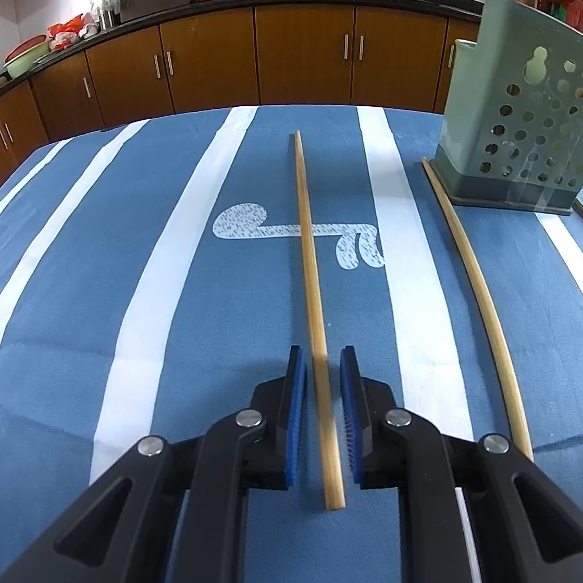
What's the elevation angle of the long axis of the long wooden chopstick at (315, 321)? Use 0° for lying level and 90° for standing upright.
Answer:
0°
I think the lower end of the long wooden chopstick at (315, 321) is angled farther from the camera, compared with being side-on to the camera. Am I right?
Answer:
nope
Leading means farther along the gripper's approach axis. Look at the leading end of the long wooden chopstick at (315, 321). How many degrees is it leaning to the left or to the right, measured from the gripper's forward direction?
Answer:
7° left
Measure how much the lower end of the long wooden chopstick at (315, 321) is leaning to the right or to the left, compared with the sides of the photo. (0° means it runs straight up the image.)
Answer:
6° right
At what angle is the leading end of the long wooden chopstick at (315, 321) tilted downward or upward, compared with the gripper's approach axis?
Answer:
36° up
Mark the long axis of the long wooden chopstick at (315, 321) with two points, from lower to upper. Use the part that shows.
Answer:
(336, 510) and (297, 131)
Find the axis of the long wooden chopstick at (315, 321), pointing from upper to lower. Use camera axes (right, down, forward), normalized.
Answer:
(0.04, 0.80, -0.59)
